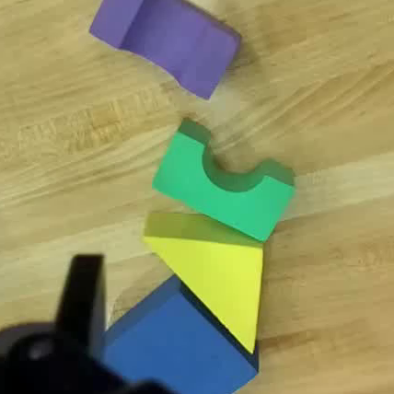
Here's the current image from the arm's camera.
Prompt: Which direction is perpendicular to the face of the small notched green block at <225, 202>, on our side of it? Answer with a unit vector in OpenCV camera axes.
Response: [-0.08, 0.30, -0.95]

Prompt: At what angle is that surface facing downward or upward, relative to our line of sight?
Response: downward by 18°

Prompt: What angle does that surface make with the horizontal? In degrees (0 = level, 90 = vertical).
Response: 2°

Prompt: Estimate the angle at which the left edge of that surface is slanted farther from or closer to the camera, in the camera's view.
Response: farther from the camera by 3°

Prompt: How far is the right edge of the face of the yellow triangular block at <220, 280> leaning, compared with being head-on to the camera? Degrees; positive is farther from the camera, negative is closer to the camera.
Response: -5

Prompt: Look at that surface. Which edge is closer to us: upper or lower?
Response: the upper edge

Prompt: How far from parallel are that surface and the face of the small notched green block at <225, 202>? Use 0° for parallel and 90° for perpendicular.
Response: 3°

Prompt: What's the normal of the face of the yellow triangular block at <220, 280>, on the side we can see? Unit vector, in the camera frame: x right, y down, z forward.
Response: [-0.10, 0.34, -0.94]

